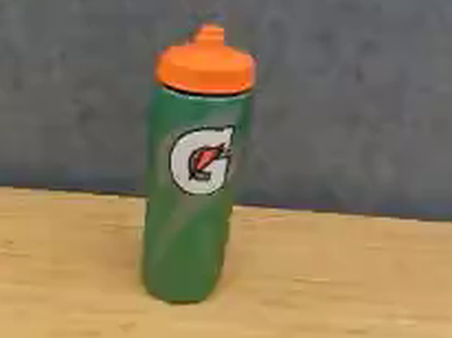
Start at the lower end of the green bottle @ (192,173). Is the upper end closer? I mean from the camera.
yes
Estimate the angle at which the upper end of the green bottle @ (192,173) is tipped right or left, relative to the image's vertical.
right by 7 degrees
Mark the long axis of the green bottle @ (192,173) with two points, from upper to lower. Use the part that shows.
(211,24) and (175,302)
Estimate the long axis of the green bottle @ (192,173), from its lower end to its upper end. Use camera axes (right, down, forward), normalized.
[0.14, -0.92, -0.38]
